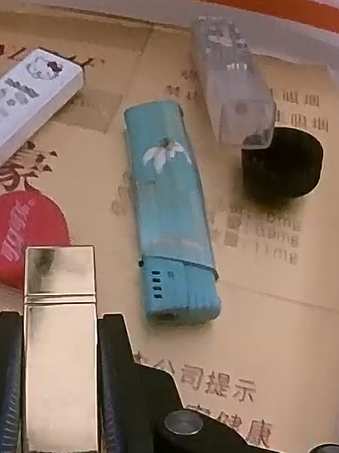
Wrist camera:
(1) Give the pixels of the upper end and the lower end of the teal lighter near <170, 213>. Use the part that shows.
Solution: <155, 100> and <181, 327>
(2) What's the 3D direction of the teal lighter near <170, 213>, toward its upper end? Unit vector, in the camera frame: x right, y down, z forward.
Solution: [-0.10, -0.87, 0.49]
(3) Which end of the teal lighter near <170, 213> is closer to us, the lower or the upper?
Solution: Lower
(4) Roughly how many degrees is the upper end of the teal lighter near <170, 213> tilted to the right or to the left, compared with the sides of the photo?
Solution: Left by 7 deg
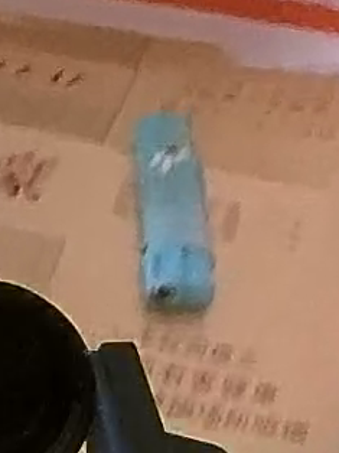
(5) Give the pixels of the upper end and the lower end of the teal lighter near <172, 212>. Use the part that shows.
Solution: <160, 112> and <183, 313>
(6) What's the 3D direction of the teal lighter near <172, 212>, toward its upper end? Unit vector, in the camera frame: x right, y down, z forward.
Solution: [-0.08, -0.76, 0.65]
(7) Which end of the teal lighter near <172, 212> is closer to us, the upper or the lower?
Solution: Lower
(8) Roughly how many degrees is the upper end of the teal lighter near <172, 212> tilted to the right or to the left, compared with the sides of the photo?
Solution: Left by 6 deg
